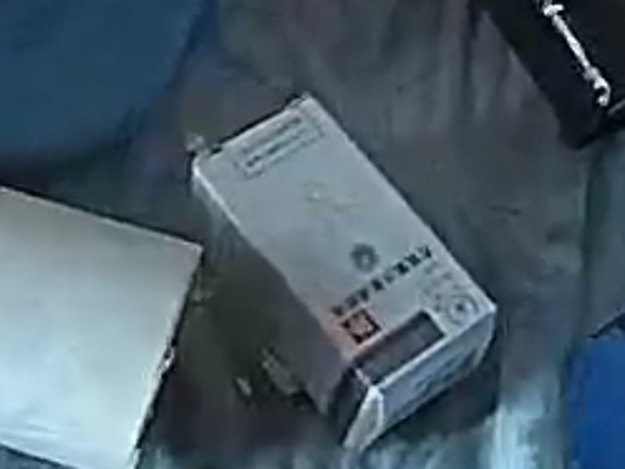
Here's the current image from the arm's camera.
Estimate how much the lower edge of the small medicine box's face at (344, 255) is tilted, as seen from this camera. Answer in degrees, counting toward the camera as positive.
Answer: 27
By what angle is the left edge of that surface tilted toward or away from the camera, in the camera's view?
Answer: Toward by 11°
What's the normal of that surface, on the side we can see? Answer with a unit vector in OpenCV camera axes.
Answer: (0.16, -0.46, -0.87)
